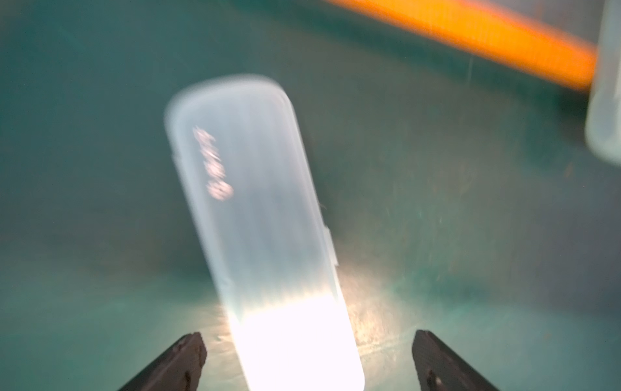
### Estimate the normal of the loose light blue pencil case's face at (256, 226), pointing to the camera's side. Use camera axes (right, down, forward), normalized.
(0.20, -0.01, -0.98)

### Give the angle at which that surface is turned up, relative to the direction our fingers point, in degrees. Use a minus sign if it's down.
24

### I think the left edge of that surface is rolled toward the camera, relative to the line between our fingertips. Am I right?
Yes

